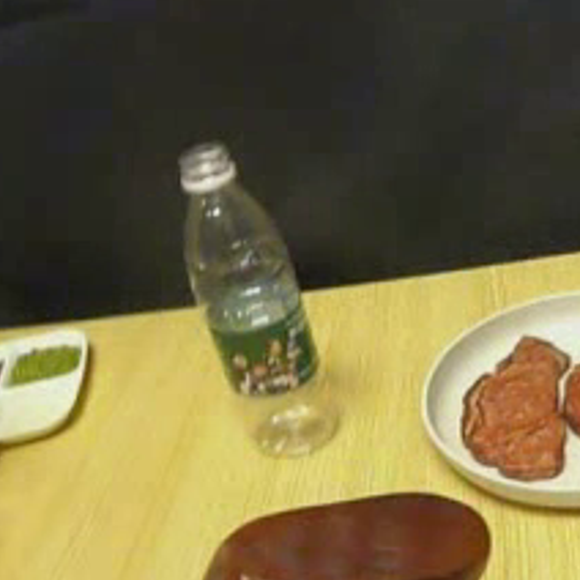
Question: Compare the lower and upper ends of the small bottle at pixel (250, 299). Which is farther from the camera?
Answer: Lower

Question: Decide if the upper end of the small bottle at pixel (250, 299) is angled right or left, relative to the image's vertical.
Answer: Left

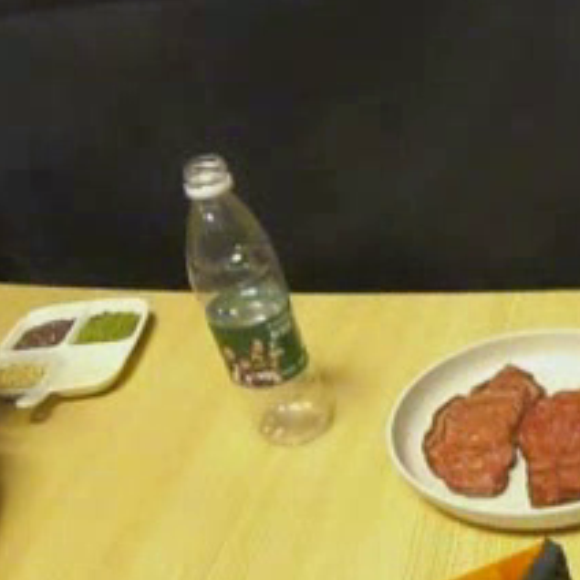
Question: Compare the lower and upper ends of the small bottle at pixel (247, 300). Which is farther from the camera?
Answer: Lower

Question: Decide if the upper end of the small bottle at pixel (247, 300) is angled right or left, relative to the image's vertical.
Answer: Left

